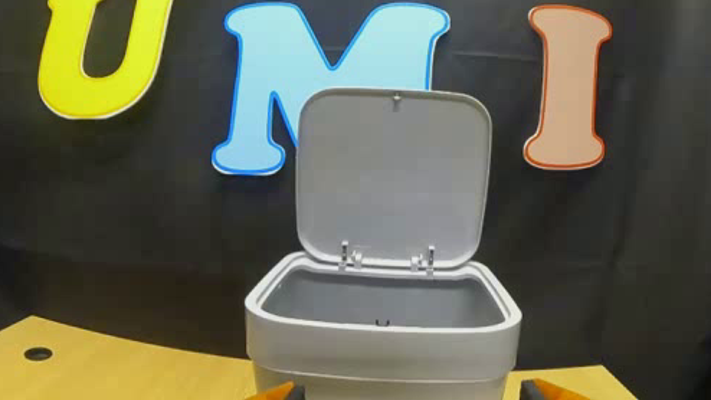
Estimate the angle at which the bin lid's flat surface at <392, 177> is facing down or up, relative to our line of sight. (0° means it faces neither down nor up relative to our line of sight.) 11 degrees down.
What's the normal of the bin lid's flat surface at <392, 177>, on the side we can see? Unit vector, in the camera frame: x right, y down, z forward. (-0.05, 0.25, -0.97)
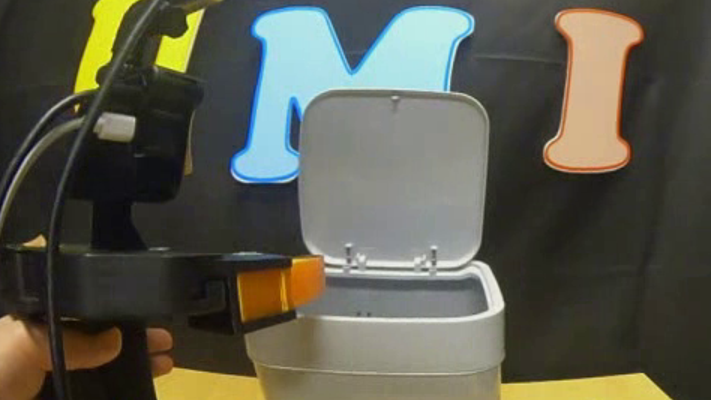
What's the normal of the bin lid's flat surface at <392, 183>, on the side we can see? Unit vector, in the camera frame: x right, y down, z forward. (-0.15, 0.21, -0.97)
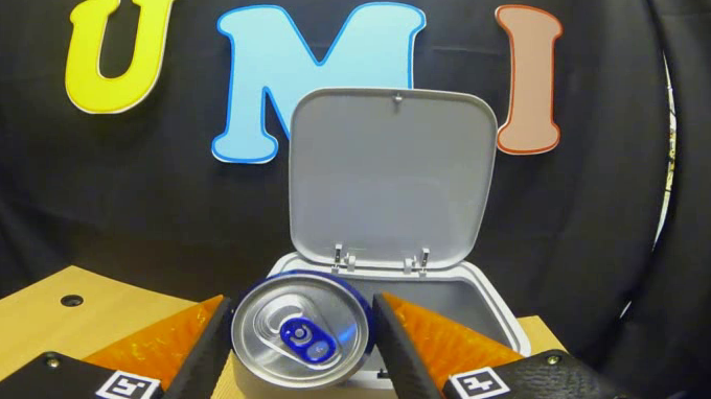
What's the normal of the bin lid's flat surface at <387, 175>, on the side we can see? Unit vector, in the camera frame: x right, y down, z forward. (0.00, 0.39, -0.92)
